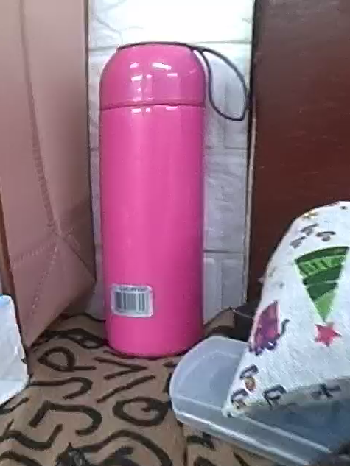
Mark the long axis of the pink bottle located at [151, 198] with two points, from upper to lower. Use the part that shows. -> [153, 43] and [154, 356]
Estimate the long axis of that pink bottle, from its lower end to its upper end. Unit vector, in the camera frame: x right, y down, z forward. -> x=-0.01, y=-0.99, z=-0.13
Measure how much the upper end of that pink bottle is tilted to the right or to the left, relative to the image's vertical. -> 0 degrees
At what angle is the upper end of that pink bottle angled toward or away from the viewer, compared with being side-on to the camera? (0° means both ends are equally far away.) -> Toward by 4 degrees
